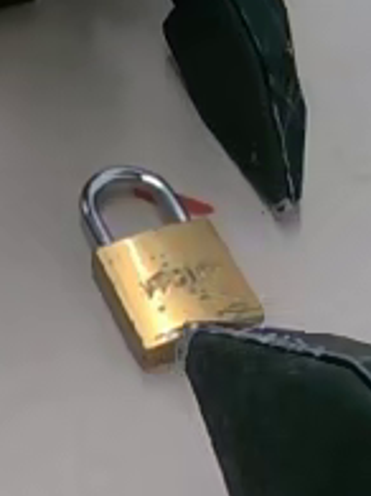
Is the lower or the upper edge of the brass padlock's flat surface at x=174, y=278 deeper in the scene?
The upper edge.
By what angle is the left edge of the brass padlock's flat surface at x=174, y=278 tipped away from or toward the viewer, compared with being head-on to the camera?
Toward the viewer by 17 degrees.
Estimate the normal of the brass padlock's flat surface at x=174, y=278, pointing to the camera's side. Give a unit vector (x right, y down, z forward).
[0.27, -0.50, -0.82]
